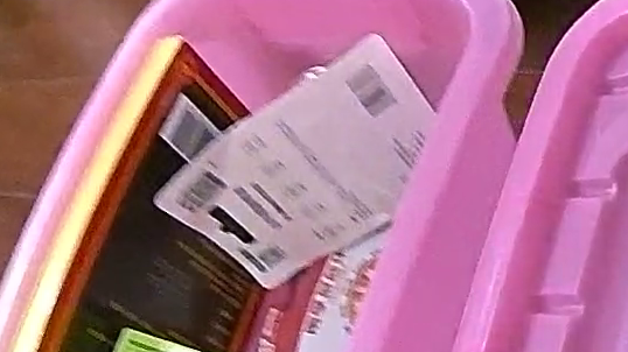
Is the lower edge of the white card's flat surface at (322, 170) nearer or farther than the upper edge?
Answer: farther
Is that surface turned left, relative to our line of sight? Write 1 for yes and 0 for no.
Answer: 1
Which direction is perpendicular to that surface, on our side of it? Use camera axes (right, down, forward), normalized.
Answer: x=-0.12, y=0.67, z=-0.73
